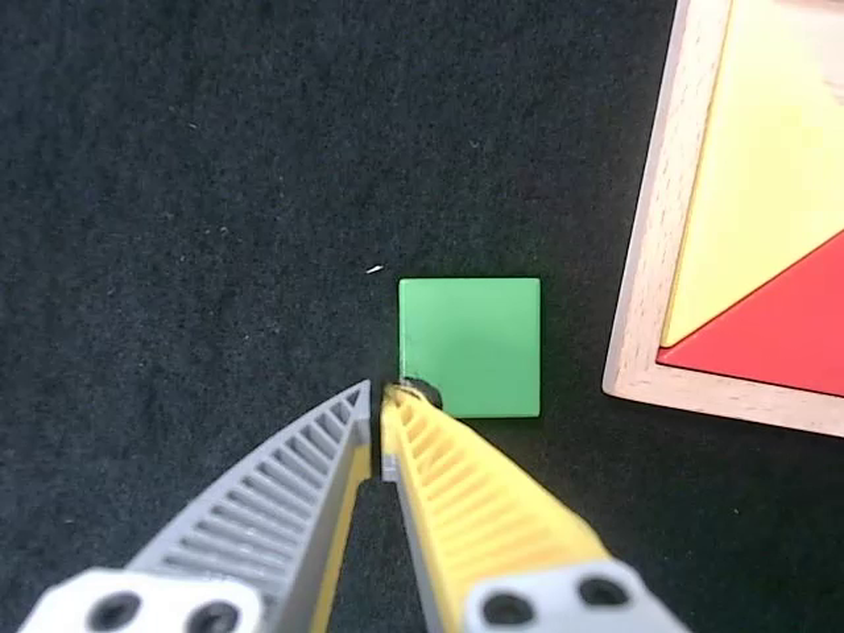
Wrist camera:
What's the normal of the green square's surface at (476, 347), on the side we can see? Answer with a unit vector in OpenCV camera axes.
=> x=0.03, y=0.04, z=-1.00
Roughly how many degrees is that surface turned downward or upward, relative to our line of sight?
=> 5° downward
